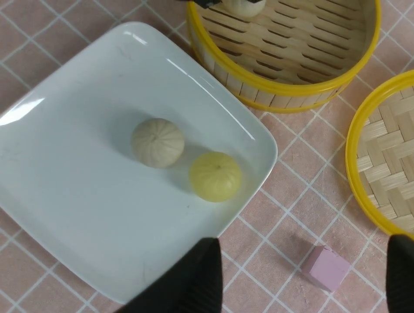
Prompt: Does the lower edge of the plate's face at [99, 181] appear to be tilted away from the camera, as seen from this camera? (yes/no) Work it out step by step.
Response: Normal (right, down, forward): [0.01, -0.24, -0.97]
Result: no

